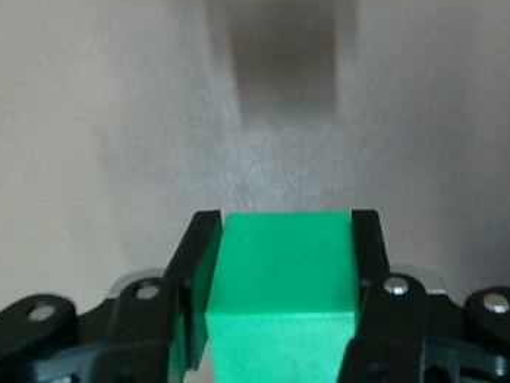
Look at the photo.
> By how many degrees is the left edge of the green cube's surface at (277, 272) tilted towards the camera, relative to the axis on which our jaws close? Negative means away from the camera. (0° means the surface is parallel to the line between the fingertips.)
-1
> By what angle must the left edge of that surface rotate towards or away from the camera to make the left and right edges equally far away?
Turn it towards the camera by 6°.
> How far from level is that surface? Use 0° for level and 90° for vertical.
89°.
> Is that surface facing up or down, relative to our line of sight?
Up.
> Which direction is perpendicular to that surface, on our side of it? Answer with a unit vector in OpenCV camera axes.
(-0.09, -0.79, -0.61)
